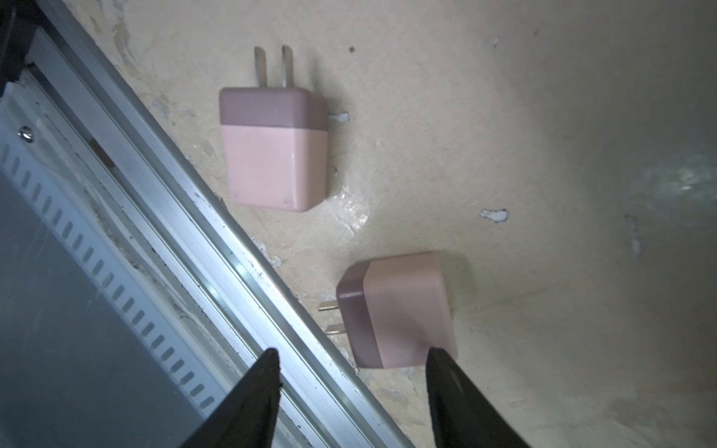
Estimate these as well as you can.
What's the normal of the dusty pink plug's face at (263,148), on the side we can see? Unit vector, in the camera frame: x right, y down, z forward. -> [-0.23, 0.29, -0.93]
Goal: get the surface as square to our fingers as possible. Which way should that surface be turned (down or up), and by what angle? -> Turn it down by 10 deg
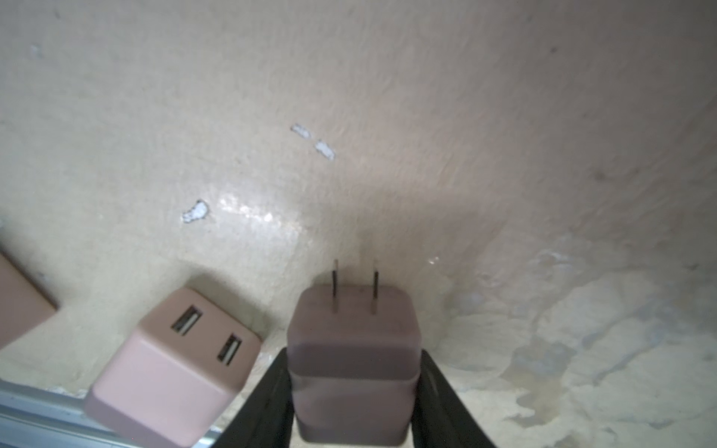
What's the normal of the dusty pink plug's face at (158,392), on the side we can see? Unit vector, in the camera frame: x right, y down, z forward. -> [0.01, 0.30, -0.95]
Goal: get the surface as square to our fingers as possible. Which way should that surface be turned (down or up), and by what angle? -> Turn it down by 10 deg
